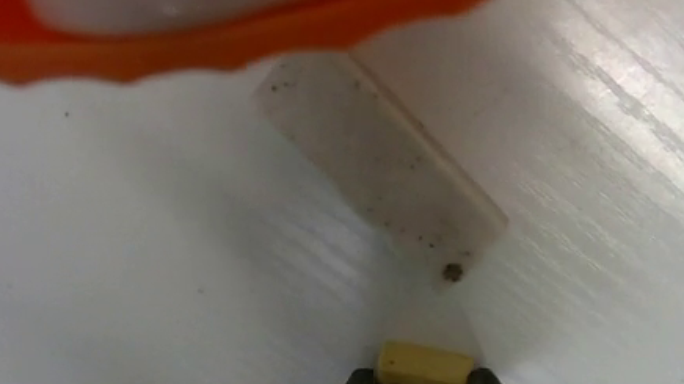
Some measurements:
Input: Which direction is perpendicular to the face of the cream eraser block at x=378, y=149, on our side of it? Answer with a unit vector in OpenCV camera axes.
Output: (-0.21, 0.28, -0.94)
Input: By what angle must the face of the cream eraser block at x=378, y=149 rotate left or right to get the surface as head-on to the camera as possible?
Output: turn it 9 degrees right
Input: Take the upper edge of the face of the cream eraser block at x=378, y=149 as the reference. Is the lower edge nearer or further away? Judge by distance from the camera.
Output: further away
